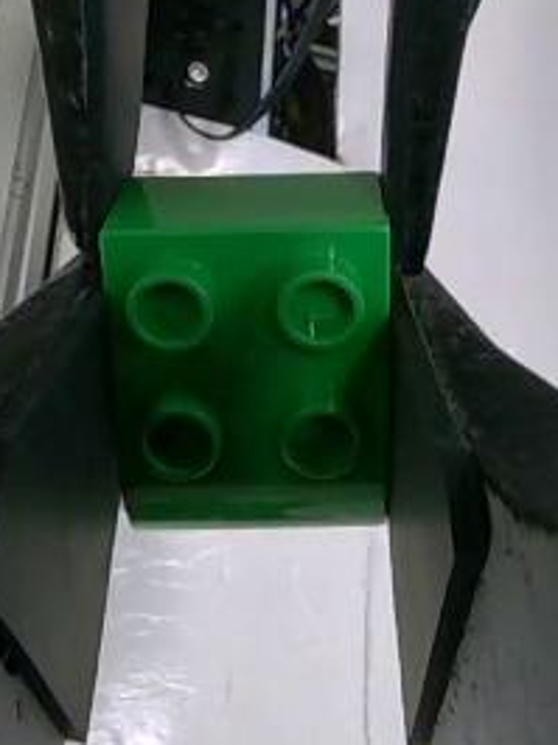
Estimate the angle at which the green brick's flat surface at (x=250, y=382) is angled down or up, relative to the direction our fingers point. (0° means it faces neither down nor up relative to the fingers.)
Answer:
33 degrees up
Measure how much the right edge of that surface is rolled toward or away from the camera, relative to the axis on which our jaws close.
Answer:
0 degrees
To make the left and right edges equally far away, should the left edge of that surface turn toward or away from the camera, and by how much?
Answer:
Turn it 3 degrees toward the camera
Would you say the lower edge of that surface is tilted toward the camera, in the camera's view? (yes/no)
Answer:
No
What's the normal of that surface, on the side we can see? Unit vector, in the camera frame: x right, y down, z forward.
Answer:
x=-0.03, y=0.47, z=-0.88
